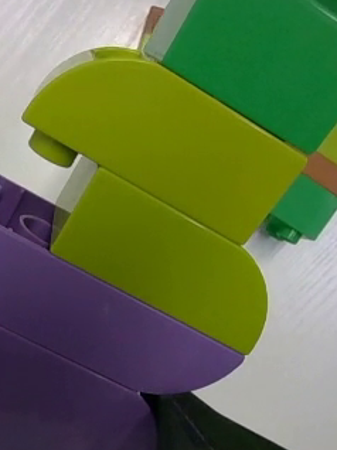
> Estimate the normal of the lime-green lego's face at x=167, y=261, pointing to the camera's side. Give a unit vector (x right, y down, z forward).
[0.14, 0.36, -0.92]
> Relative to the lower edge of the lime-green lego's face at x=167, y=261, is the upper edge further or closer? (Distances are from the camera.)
Closer.
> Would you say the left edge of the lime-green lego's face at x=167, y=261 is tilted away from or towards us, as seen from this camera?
Towards.
